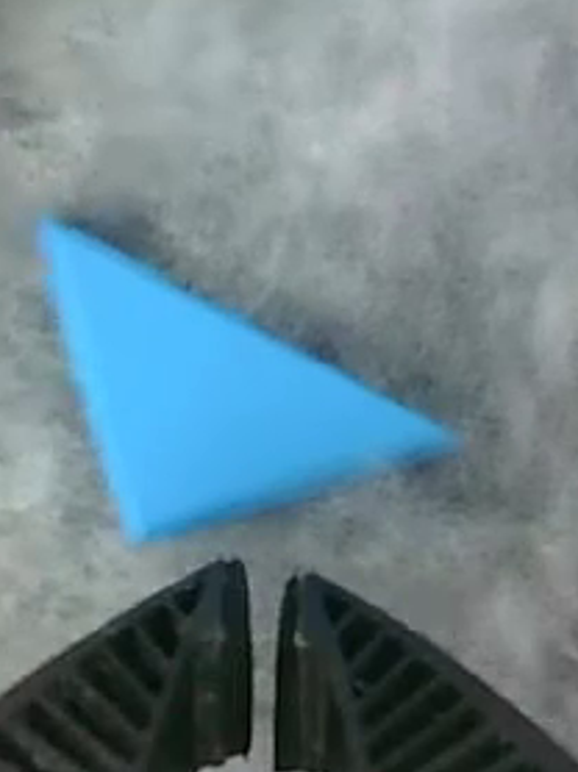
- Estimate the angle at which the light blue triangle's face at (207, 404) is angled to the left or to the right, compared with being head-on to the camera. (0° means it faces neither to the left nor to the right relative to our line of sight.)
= 1° right
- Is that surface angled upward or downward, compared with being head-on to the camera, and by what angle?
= 5° up
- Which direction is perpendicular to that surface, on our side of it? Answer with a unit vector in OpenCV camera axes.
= (0.08, -0.09, -0.99)
